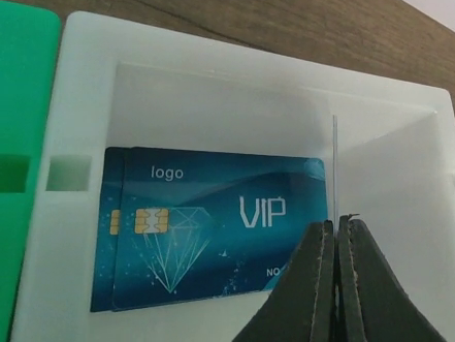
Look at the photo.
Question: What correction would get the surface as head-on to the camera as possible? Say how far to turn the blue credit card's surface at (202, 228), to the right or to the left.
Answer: Turn it left by 17 deg

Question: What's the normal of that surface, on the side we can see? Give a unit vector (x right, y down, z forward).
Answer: x=0.34, y=-0.16, z=-0.93

